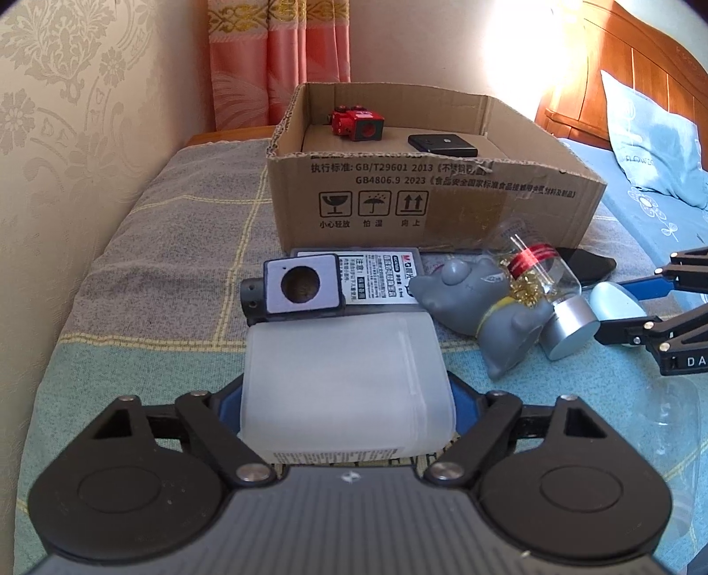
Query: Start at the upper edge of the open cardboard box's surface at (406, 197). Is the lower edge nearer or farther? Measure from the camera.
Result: Farther
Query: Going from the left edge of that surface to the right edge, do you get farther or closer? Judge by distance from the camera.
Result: Farther
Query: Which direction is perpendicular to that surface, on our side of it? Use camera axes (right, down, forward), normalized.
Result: [0.08, 0.73, -0.68]
